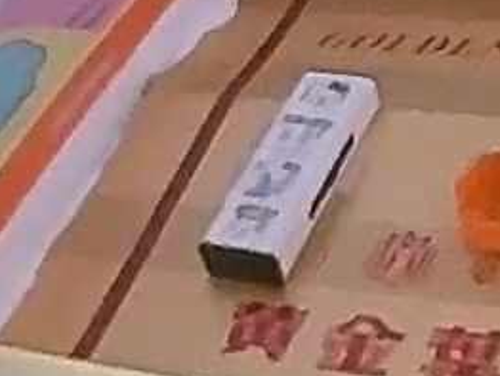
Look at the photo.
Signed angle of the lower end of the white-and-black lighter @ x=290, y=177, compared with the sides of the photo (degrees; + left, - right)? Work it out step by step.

Ends: lower x=229, y=288; upper x=353, y=68
Result: 29

